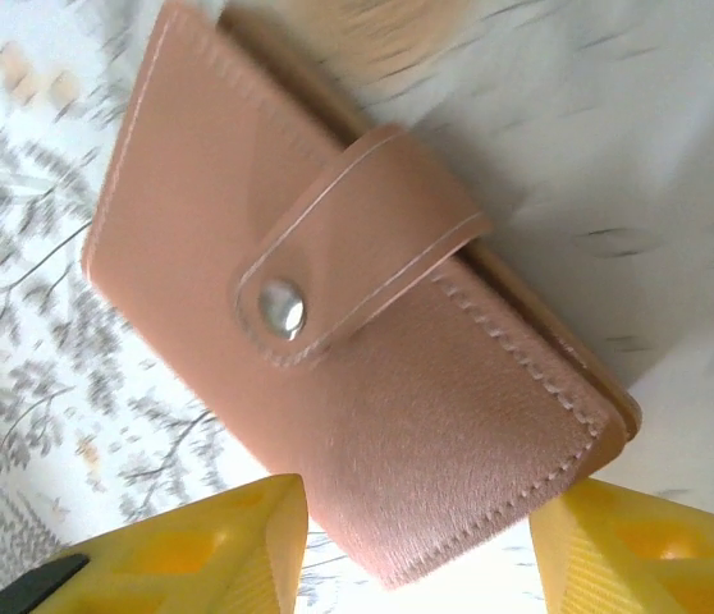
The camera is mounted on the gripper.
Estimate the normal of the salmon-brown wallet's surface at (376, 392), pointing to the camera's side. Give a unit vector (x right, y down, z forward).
[-0.53, 0.29, -0.80]
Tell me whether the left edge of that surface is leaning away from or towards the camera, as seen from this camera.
away
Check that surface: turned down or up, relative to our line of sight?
down
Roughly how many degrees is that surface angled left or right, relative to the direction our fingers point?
27 degrees left
